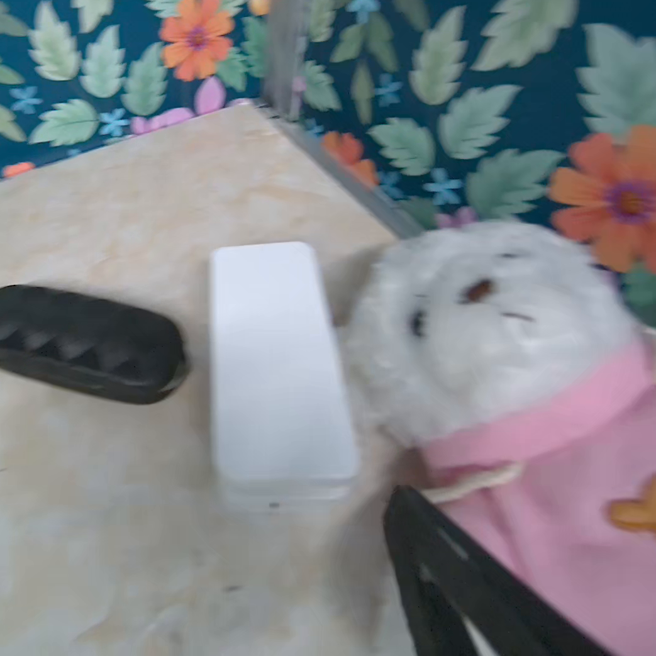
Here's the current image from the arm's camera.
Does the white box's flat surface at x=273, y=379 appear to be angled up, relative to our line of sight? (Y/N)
Y
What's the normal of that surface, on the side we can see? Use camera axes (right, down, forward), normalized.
x=0.17, y=-0.57, z=-0.81
